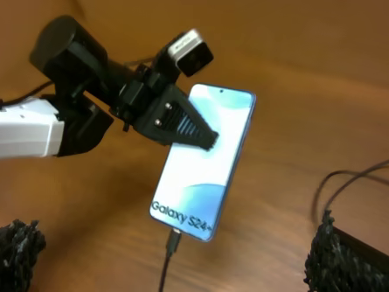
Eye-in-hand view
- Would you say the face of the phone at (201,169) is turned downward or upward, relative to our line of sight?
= Upward.
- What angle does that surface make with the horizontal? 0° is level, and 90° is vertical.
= 23 deg.
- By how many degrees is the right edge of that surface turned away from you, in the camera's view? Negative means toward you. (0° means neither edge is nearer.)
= -23
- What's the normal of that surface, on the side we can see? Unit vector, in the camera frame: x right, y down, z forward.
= (-0.41, -0.23, -0.89)
